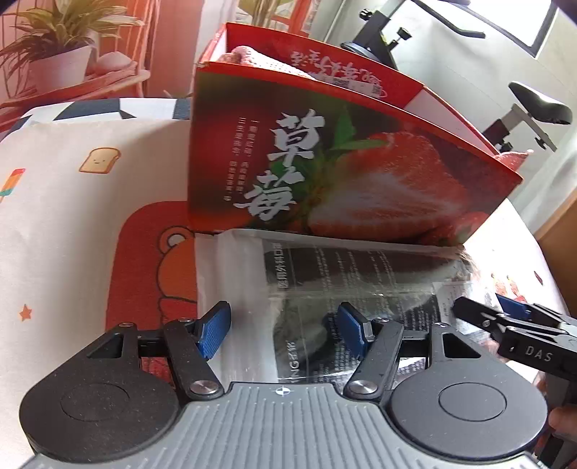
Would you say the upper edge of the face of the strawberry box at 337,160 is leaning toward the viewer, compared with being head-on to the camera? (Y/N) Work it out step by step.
Normal (right, down, forward): (0.13, 0.77, -0.62)
Result: Y
